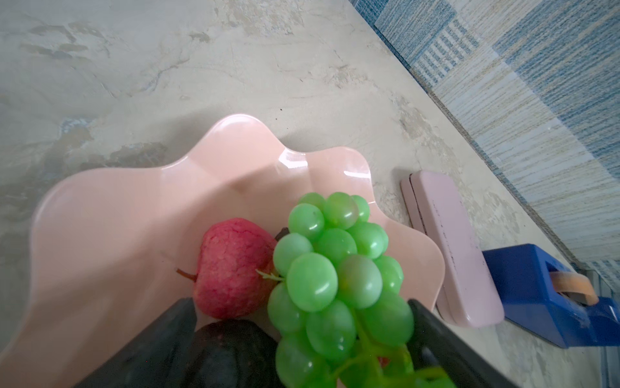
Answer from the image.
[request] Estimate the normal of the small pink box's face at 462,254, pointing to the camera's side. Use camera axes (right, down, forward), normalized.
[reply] [0.40, -0.41, -0.82]
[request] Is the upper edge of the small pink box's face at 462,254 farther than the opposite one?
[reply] Yes.
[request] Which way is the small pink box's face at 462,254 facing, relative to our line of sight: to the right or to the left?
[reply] Right.
